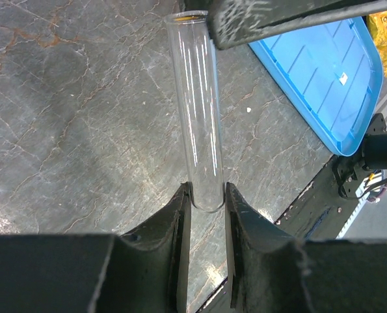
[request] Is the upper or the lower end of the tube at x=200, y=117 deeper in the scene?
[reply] lower
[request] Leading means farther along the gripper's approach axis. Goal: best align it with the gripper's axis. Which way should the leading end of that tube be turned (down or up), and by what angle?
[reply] turn it 65 degrees down
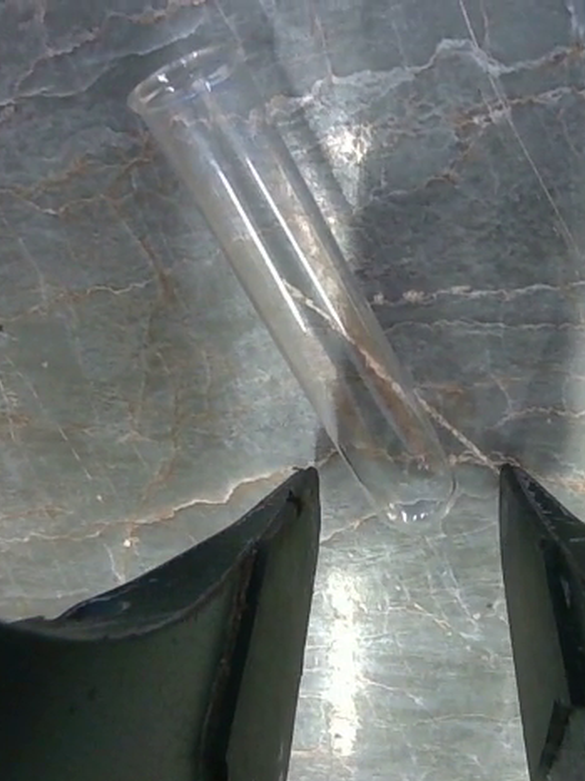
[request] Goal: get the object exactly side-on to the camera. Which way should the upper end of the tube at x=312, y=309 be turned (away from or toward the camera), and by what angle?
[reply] turn it 10 degrees away from the camera
